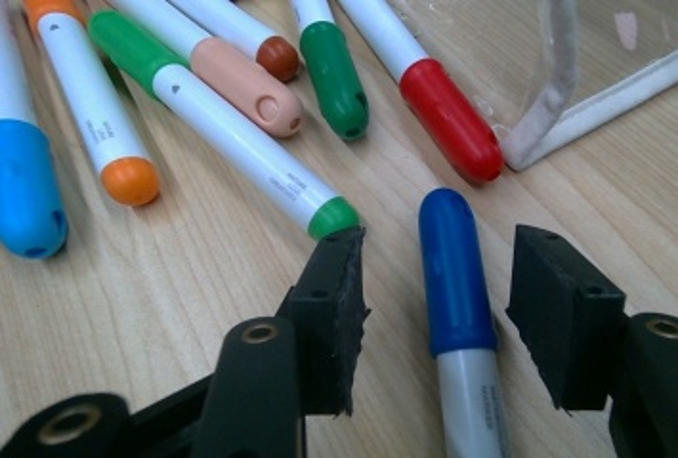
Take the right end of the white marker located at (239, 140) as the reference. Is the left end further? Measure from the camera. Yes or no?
Yes
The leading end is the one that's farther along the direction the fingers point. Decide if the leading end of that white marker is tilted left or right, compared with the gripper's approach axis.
Left
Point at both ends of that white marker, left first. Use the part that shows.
(95, 14) and (348, 235)
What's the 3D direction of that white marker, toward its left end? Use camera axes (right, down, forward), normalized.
x=-0.69, y=-0.61, z=0.39
